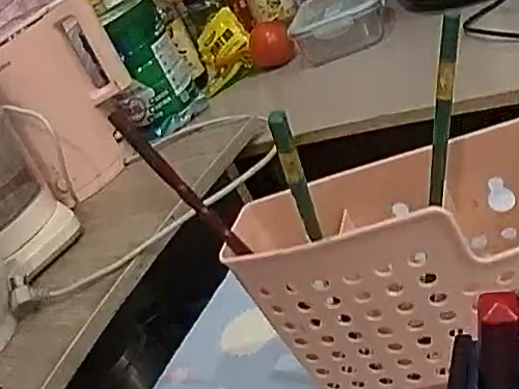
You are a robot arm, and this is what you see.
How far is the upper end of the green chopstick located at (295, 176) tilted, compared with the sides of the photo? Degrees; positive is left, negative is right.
18
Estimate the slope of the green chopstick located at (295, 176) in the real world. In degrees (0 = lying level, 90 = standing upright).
63 deg
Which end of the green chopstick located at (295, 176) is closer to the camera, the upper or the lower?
upper
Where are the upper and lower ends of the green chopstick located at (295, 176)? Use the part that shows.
(274, 110) and (317, 241)
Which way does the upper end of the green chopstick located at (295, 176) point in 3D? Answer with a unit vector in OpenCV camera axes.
x=-0.25, y=-0.60, z=-0.76
